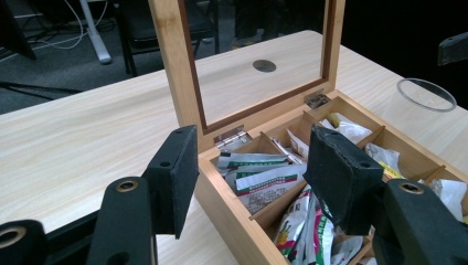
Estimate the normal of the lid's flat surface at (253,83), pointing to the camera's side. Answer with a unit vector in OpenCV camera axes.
x=0.56, y=0.23, z=-0.79
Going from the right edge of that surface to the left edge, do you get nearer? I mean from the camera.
Yep
